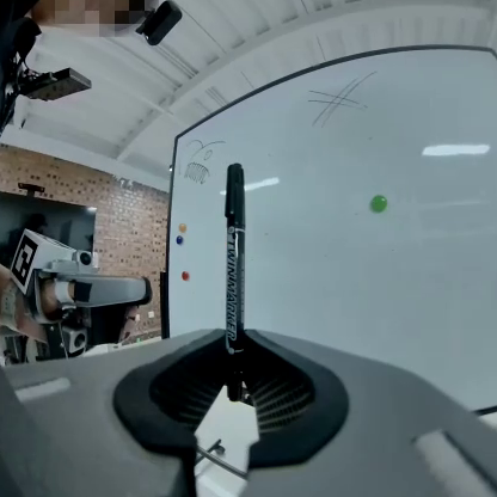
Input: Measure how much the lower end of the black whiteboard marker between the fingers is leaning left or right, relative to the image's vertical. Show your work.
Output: Ends: lower <234, 400>; upper <236, 164>
Result: 0 degrees.
